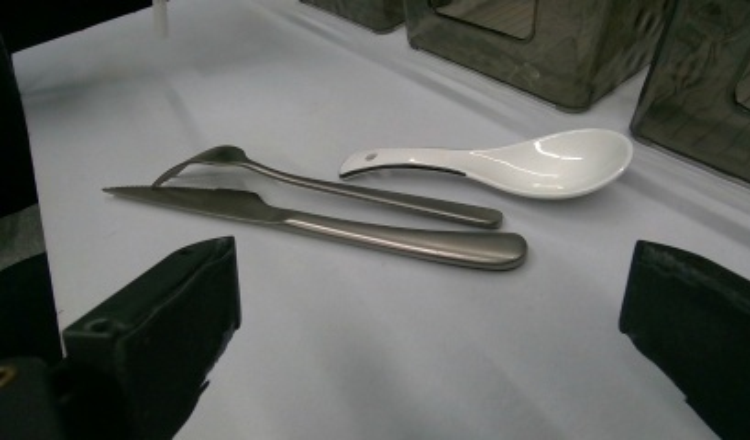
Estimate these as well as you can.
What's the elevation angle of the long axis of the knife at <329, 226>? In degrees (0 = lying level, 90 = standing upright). 1 deg
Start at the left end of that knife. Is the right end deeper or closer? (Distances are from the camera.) closer
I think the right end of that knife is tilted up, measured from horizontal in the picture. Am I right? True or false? false
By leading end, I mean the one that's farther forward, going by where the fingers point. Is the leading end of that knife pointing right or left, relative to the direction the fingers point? left
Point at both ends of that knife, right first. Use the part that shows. <525, 263> and <104, 182>
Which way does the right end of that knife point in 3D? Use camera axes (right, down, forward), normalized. [0.91, 0.16, -0.38]
